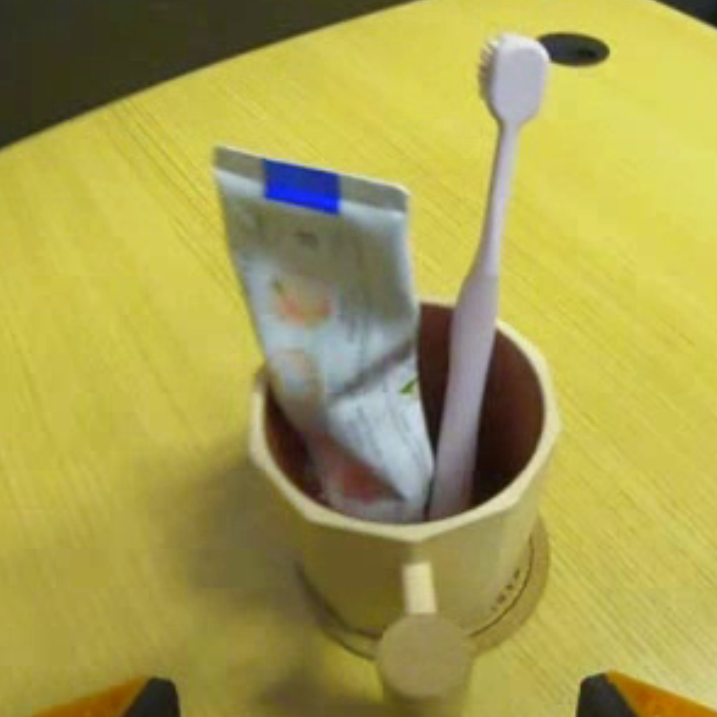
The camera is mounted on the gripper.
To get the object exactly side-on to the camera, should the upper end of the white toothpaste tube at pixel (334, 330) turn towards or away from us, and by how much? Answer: Turn it 37° away from us.
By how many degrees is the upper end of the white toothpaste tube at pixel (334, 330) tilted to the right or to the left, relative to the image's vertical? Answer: 16° left.
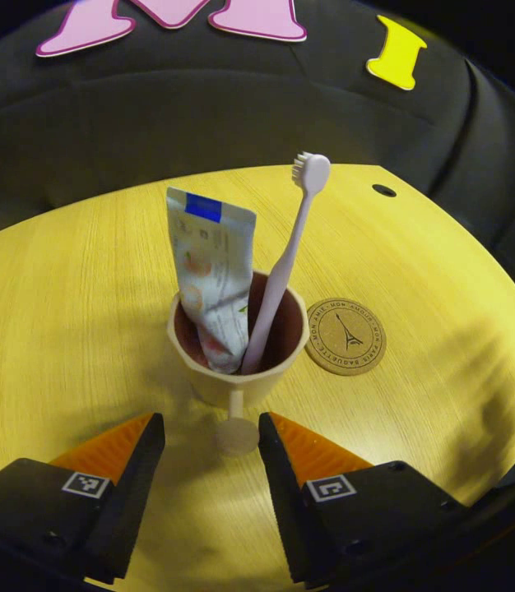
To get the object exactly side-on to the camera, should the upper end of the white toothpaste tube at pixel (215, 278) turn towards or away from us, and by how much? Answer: Turn it 41° away from us.
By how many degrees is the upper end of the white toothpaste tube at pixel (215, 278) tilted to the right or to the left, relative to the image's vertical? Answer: 7° left.
